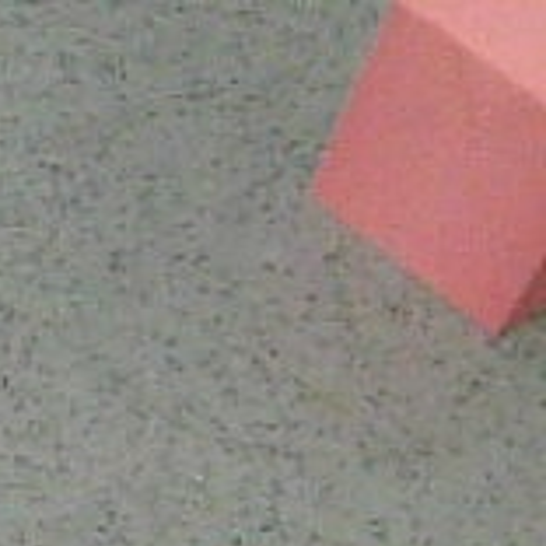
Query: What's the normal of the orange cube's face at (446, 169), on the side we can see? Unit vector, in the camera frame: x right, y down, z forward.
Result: x=-0.67, y=0.39, z=-0.63
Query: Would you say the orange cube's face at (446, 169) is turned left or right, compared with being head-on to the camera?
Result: left
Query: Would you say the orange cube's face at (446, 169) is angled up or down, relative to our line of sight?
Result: down
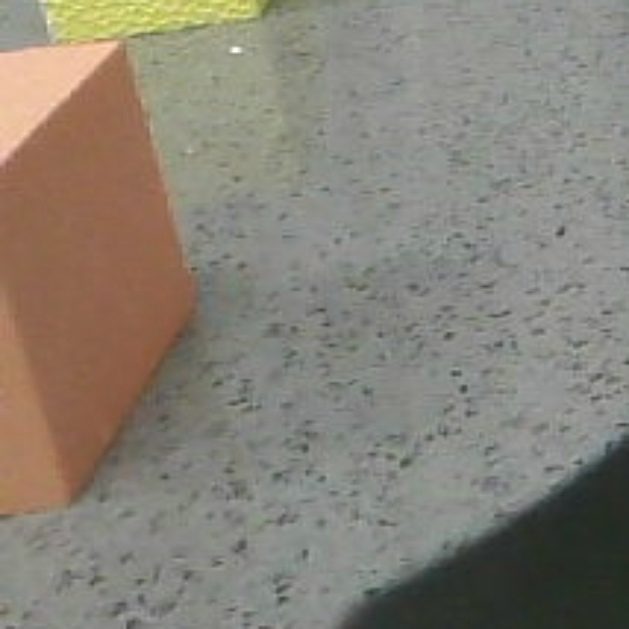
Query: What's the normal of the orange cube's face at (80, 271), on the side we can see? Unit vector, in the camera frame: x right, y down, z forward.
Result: x=0.94, y=-0.06, z=-0.34
